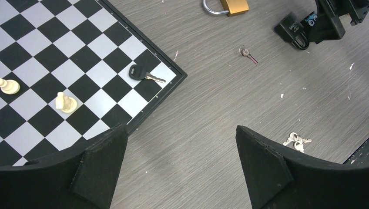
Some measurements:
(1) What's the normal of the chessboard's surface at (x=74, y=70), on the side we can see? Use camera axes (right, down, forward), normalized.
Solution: x=0.21, y=-0.22, z=-0.95
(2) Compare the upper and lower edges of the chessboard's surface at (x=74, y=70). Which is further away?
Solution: Upper
